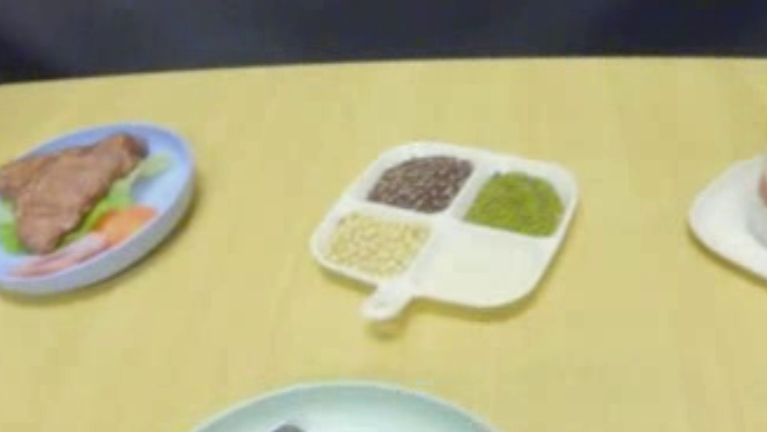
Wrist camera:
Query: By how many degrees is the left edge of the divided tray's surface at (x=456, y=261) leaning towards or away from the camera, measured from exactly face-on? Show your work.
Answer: Normal (right, down, forward): [-0.12, -0.75, -0.65]
Result: Away by 5°.
